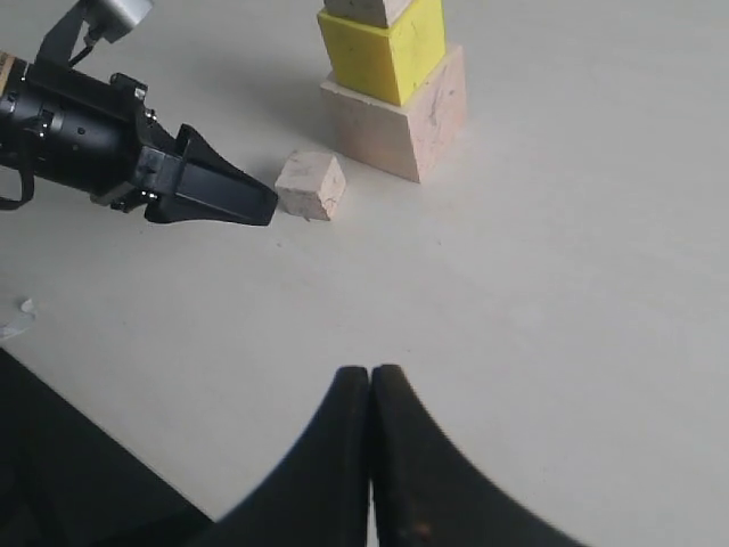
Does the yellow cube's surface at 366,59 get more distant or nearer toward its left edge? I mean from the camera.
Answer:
more distant
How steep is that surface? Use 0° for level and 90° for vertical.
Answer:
90 degrees
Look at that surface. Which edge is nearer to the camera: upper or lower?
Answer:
upper
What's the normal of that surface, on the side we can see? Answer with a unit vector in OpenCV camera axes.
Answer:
x=-0.55, y=0.78, z=-0.30
